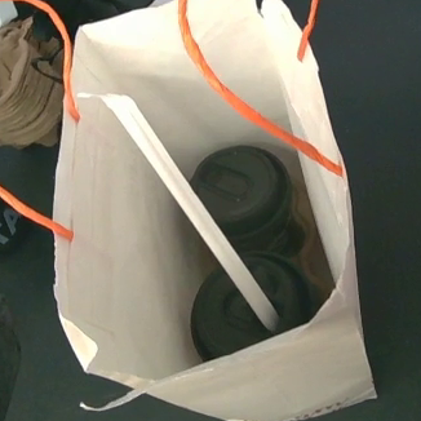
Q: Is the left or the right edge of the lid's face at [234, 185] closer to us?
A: The right edge.
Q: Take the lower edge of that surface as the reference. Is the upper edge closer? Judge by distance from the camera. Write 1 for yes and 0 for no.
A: 0
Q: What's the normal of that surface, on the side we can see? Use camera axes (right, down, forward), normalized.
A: [-0.39, -0.44, -0.81]
